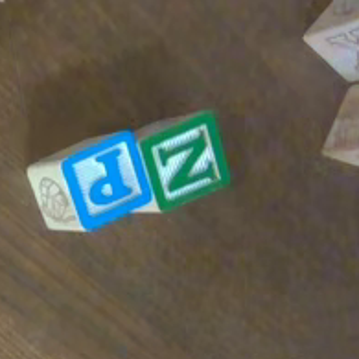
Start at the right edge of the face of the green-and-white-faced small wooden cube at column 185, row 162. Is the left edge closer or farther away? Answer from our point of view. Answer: closer
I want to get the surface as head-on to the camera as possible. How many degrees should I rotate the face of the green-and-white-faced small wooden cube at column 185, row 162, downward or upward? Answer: turn it down by 2°
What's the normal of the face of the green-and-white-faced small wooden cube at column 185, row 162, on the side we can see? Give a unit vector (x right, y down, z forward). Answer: (0.56, -0.01, -0.83)
